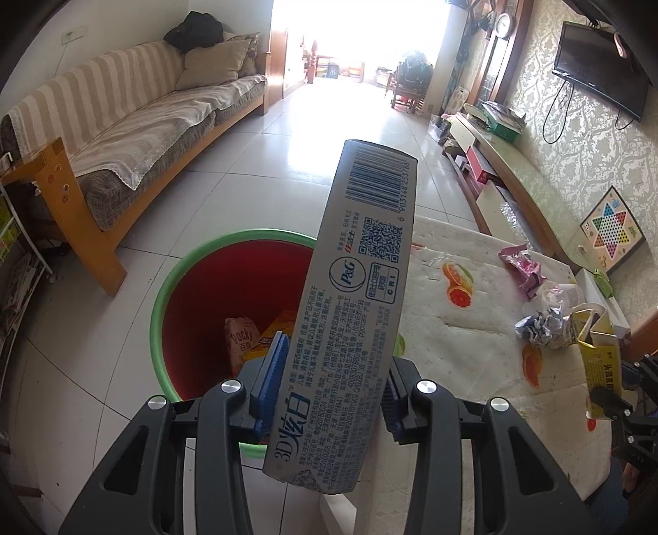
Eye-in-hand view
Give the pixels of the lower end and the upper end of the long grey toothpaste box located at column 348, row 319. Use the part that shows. column 304, row 489 and column 382, row 144
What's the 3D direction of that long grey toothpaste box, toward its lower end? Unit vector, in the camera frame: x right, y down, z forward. [-0.23, 0.93, -0.29]
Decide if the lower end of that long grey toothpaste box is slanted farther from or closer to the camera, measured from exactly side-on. Closer
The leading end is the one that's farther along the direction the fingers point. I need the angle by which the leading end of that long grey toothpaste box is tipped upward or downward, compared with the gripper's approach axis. Up by 60°
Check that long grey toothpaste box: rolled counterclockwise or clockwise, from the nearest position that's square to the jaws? CW
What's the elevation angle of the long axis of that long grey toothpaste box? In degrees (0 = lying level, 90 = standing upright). 22°
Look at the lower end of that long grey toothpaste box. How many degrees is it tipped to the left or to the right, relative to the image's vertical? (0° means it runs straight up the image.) Left by 13°
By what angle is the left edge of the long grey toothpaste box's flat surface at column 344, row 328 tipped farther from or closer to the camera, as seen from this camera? Closer by 6°
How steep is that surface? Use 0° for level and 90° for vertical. 22°
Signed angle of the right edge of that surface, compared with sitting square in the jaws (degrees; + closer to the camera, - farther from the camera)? -2
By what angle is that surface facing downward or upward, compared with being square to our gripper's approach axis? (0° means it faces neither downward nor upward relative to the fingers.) Up by 30°
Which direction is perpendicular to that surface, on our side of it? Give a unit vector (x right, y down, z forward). [0.05, -0.29, -0.96]
